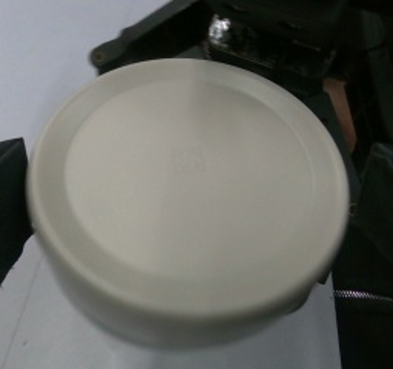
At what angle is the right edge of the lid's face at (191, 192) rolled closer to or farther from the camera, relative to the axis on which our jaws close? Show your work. Normal (right, down, forward): (0.10, -0.52, -0.85)
Line between the fingertips: (1.00, 0.00, 0.06)
Result: 3° farther.
